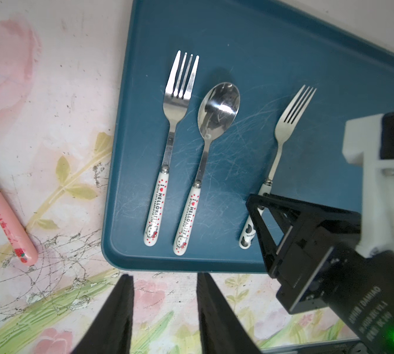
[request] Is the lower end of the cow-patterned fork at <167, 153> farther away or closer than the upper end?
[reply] Farther away.
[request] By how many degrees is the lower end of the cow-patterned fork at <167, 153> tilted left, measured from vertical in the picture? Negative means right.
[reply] 11
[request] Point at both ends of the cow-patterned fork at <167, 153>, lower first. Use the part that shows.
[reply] <149, 246> and <187, 52>
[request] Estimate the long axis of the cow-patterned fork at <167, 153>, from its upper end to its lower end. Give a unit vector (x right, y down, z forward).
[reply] [-0.24, 0.94, 0.23]
